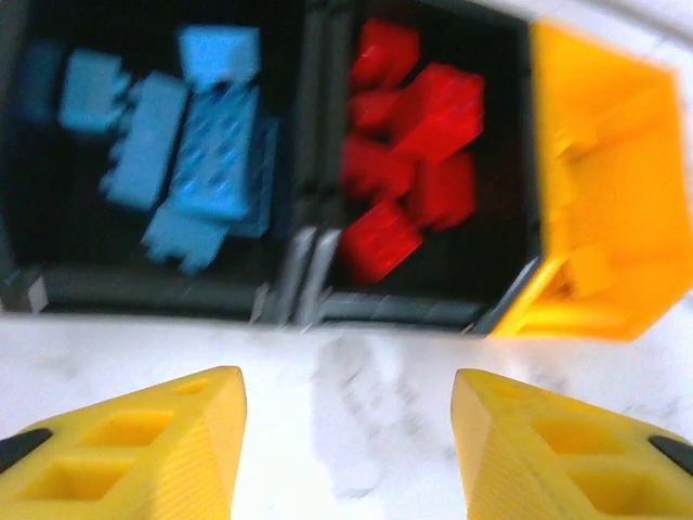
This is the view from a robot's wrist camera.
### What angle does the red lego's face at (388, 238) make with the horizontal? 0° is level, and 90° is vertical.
3°.

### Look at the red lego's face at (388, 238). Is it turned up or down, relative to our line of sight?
Up.

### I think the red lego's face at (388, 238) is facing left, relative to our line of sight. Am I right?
No.

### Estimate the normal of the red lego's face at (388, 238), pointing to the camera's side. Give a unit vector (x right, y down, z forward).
x=0.29, y=-0.17, z=-0.94

